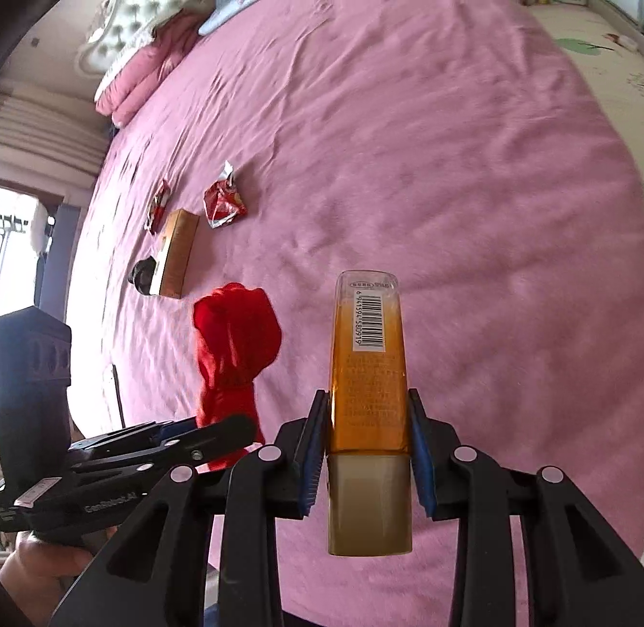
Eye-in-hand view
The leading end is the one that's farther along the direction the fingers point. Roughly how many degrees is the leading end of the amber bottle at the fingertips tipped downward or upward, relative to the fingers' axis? 45 degrees up
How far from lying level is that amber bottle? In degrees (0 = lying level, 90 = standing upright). 22 degrees
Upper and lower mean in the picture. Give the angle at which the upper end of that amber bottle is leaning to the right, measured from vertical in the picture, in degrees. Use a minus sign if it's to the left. -1
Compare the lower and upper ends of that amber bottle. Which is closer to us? lower
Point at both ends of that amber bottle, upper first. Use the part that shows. (x=366, y=270) and (x=369, y=557)
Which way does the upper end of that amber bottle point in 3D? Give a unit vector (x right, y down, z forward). x=0.07, y=-0.85, z=0.53
